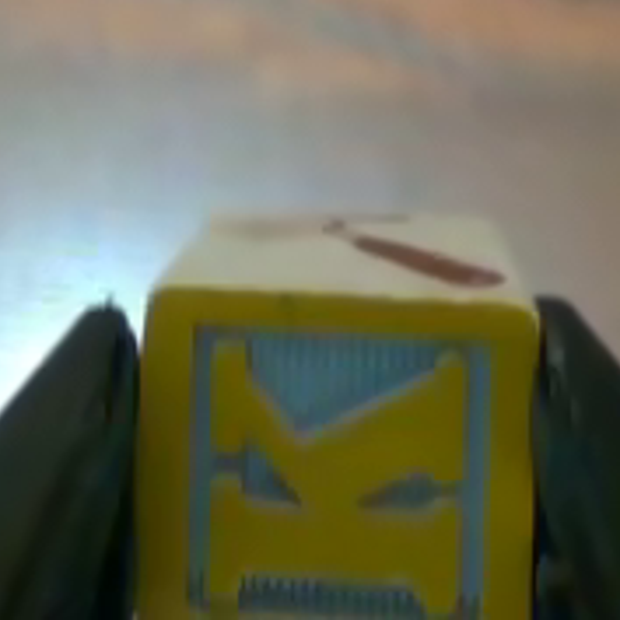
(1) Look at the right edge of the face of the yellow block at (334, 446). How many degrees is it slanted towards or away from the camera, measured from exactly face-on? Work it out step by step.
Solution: Normal (right, down, forward): (-0.03, 0.14, -0.99)
Result: Towards the camera by 1 deg
